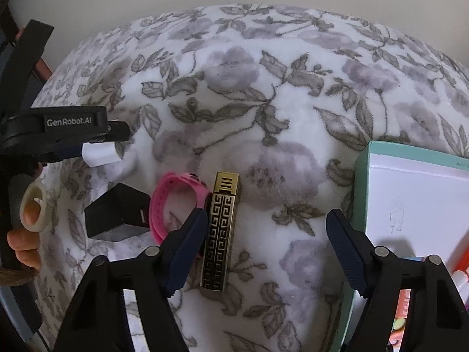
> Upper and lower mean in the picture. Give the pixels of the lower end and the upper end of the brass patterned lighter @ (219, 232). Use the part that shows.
(211, 292) and (229, 171)
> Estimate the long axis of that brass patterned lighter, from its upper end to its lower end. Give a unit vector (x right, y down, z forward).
(-0.17, 0.94, -0.30)
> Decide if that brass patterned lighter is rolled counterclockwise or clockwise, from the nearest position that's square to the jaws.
Clockwise.
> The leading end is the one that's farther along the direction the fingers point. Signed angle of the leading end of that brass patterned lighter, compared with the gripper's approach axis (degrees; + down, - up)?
-51
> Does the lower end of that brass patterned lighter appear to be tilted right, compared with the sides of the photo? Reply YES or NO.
NO
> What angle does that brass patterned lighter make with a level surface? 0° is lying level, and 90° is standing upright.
0 deg.
